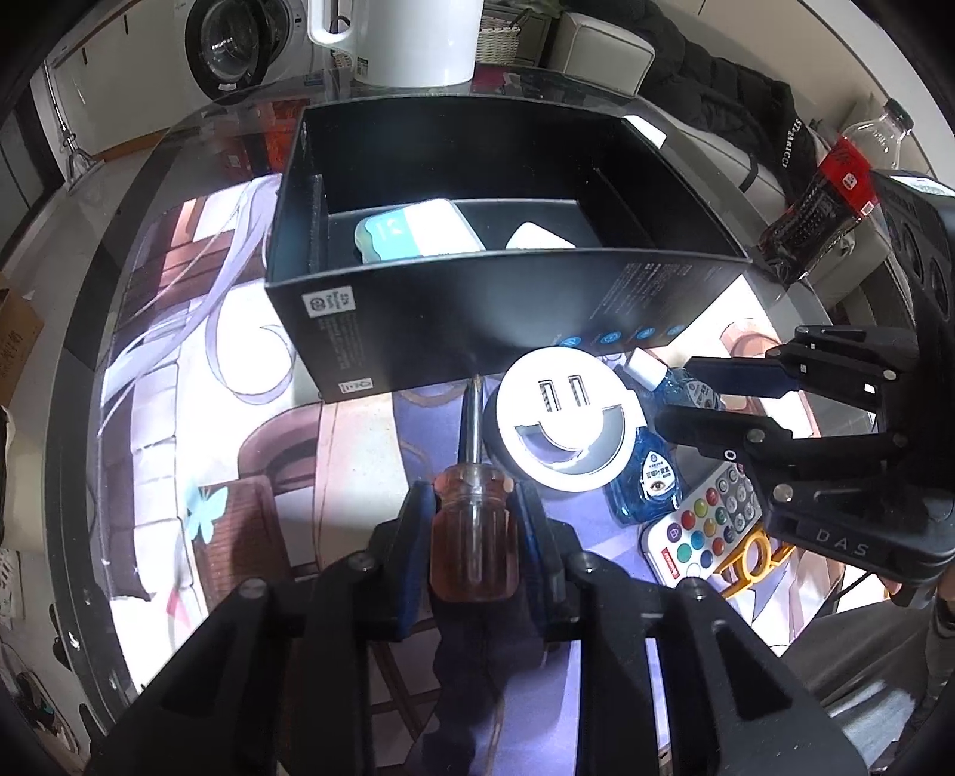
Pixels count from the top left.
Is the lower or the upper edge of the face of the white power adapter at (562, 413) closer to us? the lower edge
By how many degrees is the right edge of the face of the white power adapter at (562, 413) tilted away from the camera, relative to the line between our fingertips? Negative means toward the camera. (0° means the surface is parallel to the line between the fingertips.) 9
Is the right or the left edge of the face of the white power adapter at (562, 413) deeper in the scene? the right edge
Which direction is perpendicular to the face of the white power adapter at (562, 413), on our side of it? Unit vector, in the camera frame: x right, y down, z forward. (0.17, -0.37, -0.91)
